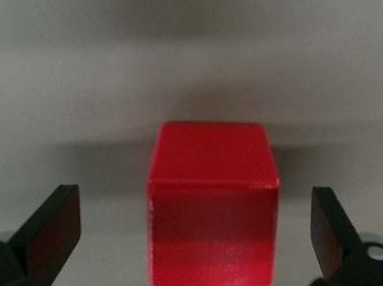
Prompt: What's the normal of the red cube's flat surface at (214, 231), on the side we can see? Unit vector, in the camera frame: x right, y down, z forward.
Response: x=-0.03, y=0.47, z=-0.88

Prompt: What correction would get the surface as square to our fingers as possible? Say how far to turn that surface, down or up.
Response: turn it 9 degrees up

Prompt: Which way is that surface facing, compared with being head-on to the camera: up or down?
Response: down

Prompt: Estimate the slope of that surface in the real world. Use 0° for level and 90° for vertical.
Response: 2 degrees

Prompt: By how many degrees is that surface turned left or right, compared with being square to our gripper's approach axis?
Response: 2 degrees right

